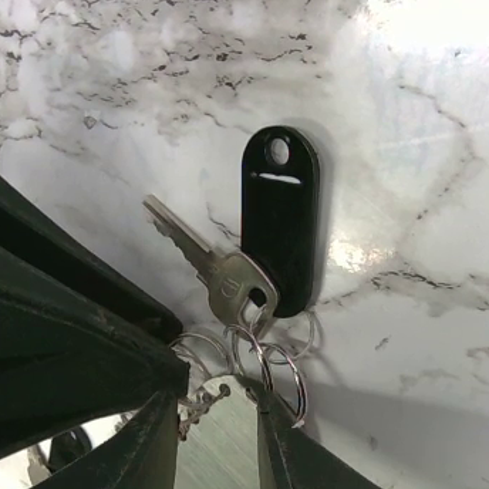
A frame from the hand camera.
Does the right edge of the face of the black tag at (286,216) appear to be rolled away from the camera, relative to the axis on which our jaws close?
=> No.
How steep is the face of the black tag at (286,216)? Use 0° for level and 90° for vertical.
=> 4°.
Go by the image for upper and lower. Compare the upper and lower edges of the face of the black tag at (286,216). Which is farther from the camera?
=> The lower edge.
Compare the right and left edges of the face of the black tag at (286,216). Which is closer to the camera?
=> The right edge.
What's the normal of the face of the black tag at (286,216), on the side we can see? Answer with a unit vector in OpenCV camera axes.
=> [-0.58, 0.23, -0.78]
